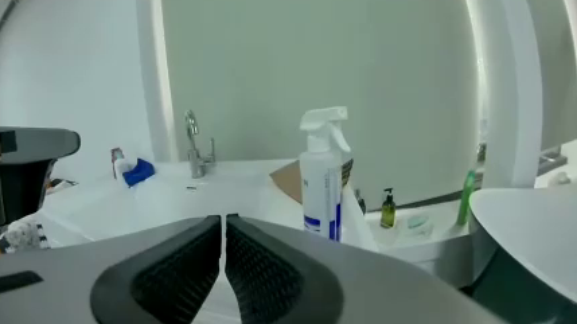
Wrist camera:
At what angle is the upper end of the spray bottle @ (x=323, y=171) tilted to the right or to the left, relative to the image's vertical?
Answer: 2° right
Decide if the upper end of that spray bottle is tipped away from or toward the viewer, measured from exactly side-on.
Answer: toward
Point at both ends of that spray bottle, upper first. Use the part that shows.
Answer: (x=323, y=107) and (x=319, y=238)
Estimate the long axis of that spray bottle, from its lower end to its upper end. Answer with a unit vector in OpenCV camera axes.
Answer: [-0.01, -0.96, -0.28]
